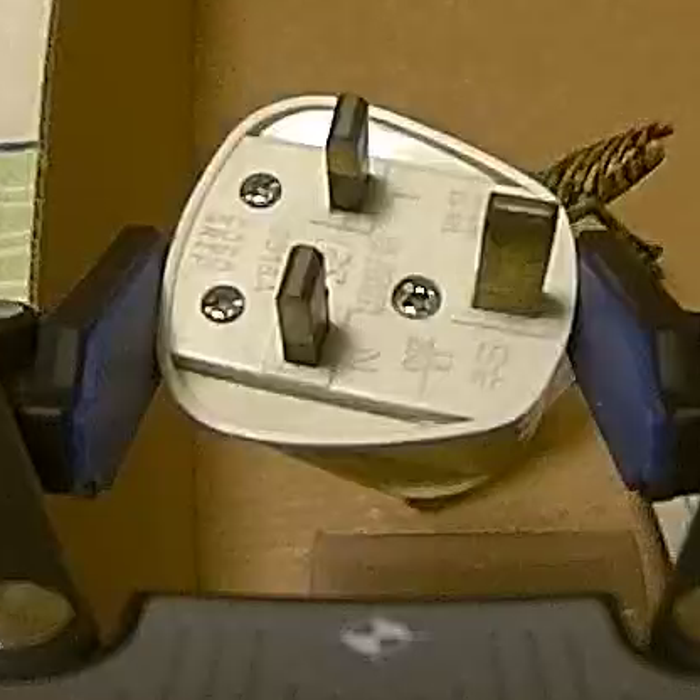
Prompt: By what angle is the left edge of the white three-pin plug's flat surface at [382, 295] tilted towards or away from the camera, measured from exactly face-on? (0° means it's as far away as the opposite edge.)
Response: towards by 2 degrees

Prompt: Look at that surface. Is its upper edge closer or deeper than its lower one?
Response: deeper

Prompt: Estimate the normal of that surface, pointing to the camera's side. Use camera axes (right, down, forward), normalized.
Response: [0.01, -0.42, -0.91]

